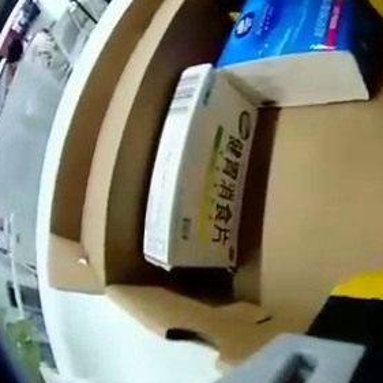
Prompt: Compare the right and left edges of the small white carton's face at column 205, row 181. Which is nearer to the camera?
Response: The left edge.

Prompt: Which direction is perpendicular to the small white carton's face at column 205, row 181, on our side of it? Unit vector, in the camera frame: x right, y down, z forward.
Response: (0.66, 0.07, -0.75)

